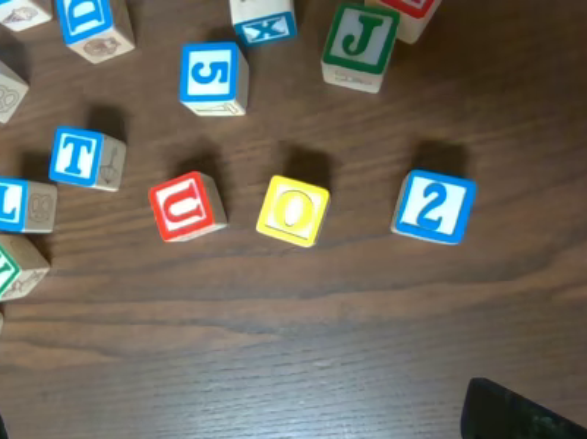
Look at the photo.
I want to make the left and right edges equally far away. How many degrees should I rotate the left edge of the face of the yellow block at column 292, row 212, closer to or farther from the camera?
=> Turn it closer to the camera by 7 deg
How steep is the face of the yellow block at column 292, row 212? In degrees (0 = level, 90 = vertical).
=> 2 deg
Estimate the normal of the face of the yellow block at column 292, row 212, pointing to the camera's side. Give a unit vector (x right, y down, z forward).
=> x=-0.12, y=-0.02, z=-0.99
